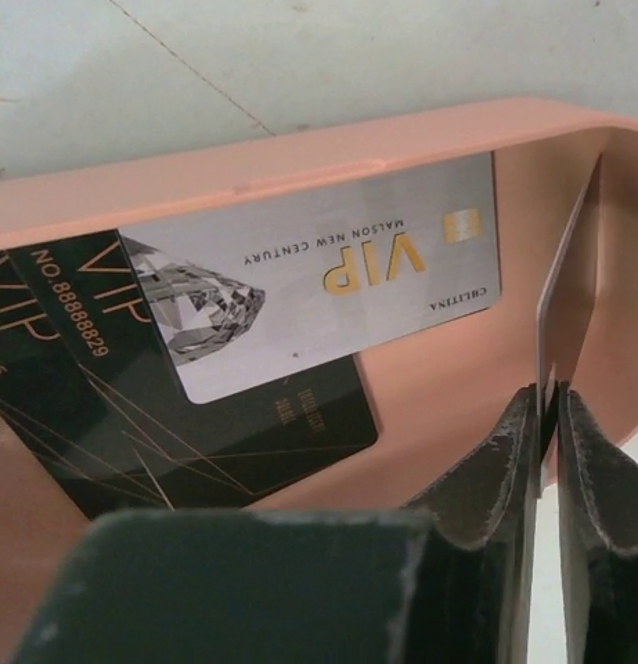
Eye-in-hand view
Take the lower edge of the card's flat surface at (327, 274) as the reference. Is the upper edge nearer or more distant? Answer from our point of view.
Nearer
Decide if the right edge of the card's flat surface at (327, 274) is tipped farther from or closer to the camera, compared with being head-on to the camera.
Farther
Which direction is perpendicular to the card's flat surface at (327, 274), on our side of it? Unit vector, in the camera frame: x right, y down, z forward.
x=0.29, y=0.43, z=-0.86
